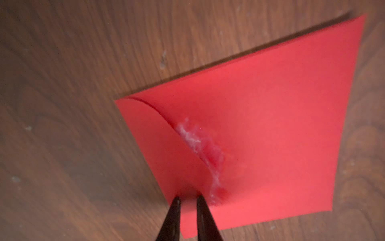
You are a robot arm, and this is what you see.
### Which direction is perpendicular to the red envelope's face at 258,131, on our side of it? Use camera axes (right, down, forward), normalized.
[0.01, 0.38, -0.93]

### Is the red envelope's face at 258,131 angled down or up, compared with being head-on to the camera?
down

